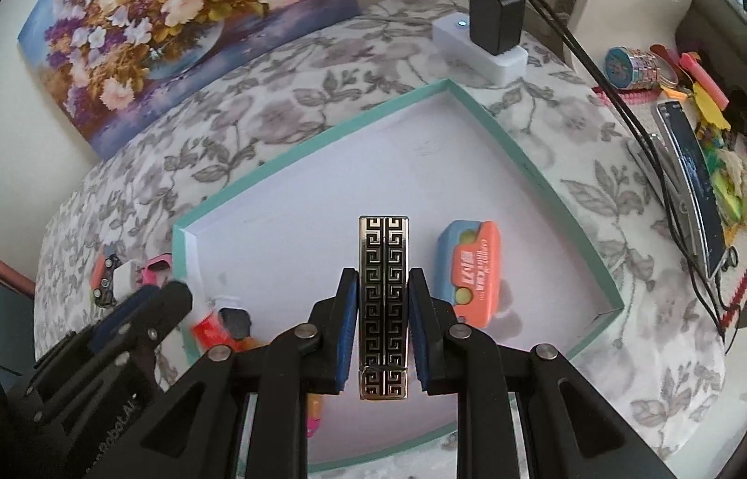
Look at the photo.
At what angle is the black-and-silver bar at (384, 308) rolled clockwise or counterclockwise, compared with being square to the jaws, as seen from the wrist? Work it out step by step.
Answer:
Ends: upper (386, 216); lower (382, 399)
Axis, lower to upper (right, down, forward): [0.02, -1.00, 0.08]
Fingers: [0.01, -0.38, 0.92]
Result: 1 degree clockwise.
